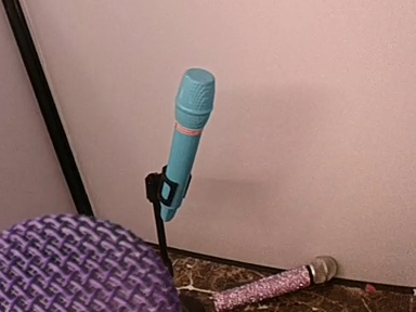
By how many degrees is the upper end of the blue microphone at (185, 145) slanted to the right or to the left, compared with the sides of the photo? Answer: 13° right
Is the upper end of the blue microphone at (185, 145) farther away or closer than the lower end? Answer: closer
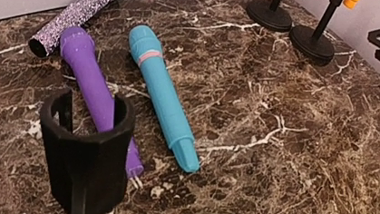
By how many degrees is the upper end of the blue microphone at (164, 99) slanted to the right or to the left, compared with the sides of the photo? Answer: 20° left
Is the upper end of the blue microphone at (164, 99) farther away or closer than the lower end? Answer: farther away
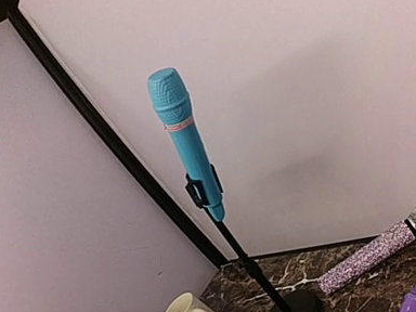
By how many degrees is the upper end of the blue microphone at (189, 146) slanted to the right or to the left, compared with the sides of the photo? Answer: 22° left
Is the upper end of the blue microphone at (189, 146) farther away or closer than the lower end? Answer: closer
